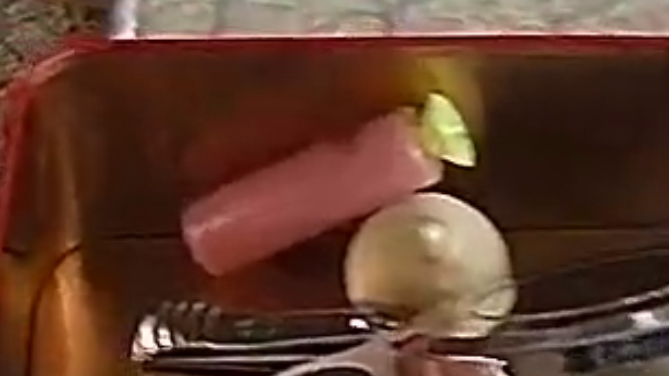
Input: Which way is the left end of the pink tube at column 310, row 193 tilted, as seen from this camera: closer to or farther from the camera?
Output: Farther
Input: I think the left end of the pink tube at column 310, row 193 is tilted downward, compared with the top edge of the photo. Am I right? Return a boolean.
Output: True
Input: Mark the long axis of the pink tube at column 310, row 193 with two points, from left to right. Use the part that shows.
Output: column 188, row 247 and column 433, row 139
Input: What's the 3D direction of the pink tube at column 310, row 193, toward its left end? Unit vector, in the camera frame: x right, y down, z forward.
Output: x=-0.88, y=0.39, z=0.28
